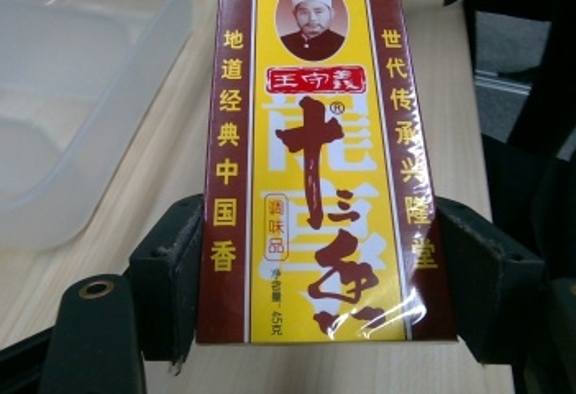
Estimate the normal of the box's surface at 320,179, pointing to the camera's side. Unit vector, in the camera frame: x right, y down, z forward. x=0.01, y=-0.37, z=-0.93
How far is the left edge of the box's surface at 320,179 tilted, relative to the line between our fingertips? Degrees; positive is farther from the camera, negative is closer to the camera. 0
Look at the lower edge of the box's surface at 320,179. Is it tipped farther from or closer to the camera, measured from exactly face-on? Closer.
